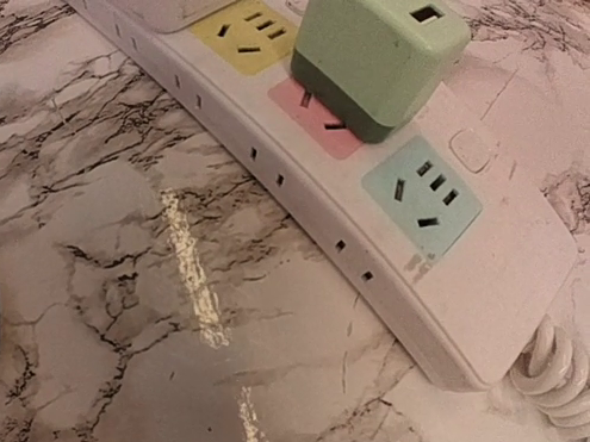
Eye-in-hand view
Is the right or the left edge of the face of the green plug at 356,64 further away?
The left edge.

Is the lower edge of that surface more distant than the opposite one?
Yes.

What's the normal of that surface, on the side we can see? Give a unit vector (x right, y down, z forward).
x=-0.72, y=0.57, z=-0.41

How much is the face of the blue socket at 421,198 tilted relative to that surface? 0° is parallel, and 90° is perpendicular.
88 degrees.

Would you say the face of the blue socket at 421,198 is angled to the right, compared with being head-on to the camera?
Yes.

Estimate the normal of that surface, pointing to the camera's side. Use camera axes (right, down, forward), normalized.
x=0.19, y=-0.36, z=-0.91

